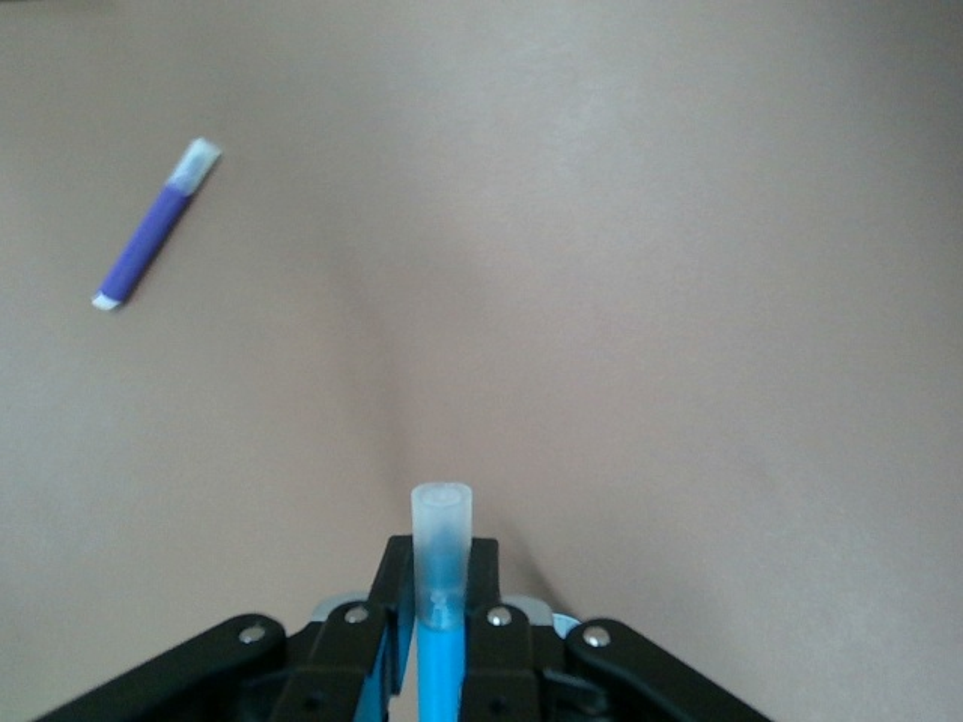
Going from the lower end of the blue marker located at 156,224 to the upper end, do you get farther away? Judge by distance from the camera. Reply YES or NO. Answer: NO
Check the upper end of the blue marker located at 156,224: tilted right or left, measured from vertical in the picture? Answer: right
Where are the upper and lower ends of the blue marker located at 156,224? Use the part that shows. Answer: 209,141 and 102,310
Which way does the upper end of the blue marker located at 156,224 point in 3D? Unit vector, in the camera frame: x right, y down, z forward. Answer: [0.59, -0.80, -0.12]
